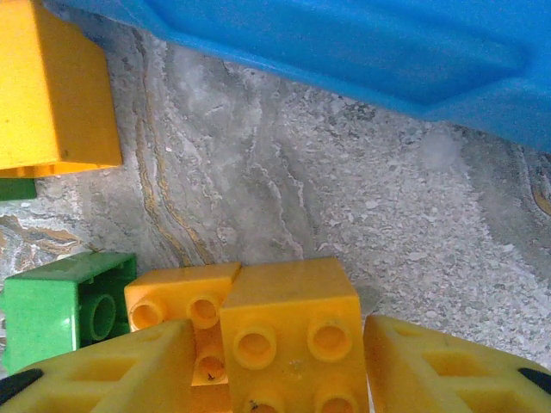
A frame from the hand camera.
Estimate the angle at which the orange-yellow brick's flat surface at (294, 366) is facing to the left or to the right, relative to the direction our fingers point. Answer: 1 deg left
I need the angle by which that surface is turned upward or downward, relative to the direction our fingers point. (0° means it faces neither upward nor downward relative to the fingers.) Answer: 24 deg up
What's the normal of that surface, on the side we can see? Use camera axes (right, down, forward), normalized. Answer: x=-0.03, y=0.01, z=-1.00
